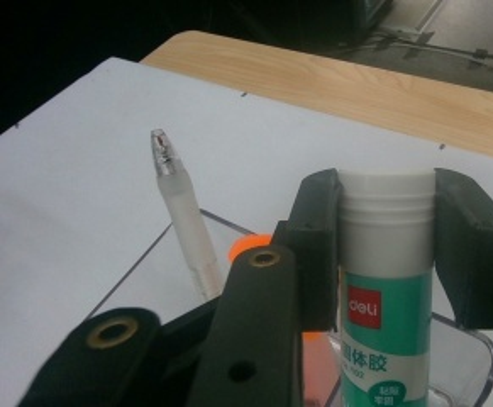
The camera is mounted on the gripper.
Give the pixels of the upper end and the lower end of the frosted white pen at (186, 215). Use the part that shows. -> (156, 129) and (215, 296)
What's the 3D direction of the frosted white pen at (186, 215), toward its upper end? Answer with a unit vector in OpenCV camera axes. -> (-0.25, -0.91, -0.33)
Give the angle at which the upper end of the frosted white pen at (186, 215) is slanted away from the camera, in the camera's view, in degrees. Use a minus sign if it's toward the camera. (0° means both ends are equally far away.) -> -19
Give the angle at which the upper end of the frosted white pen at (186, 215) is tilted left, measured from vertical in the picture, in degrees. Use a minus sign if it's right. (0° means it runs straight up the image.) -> 20
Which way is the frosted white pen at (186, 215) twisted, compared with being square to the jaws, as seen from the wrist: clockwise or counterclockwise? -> Counterclockwise
